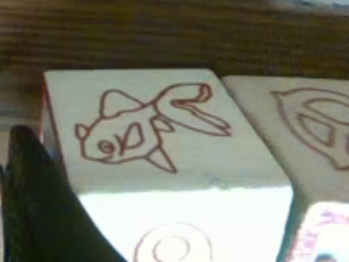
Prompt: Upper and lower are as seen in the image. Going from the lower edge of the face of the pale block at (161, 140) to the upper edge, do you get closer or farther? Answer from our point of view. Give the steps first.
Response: Normal (right, down, forward): x=0.20, y=-0.77, z=-0.61
Result: farther

